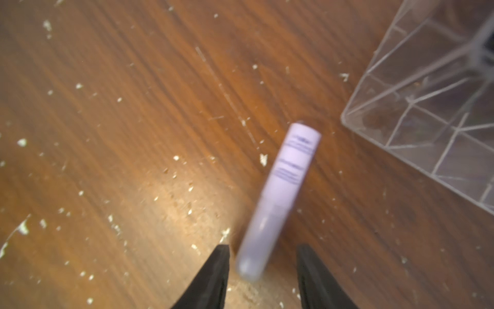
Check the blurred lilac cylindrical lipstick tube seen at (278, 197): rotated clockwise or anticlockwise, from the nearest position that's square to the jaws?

Clockwise

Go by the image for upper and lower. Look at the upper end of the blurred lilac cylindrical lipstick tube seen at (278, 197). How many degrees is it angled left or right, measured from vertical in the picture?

23° right

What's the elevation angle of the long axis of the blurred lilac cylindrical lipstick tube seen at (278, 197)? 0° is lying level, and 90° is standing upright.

2°

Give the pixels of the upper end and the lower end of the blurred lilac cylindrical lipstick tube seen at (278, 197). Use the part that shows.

(307, 125) and (244, 278)

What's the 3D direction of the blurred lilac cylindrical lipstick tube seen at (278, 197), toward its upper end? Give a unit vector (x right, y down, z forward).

x=0.40, y=-0.91, z=-0.03

